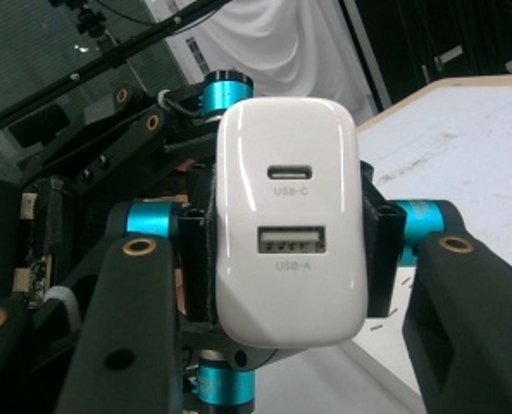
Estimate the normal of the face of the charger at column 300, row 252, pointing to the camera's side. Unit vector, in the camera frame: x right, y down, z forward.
(0.12, -0.17, -0.98)
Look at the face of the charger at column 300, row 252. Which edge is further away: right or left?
right
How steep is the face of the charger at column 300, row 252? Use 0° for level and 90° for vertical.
64°
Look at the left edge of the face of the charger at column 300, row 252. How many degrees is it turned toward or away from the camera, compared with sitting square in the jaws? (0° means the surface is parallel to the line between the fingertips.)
toward by 5°
